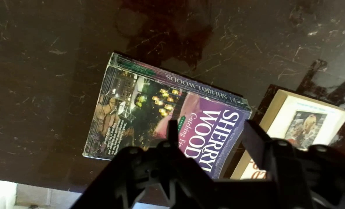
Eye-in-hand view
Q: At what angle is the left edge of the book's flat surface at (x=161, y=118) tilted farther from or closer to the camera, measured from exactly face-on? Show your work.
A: Normal (right, down, forward): x=0.13, y=0.39, z=-0.91
Result: 5 deg closer
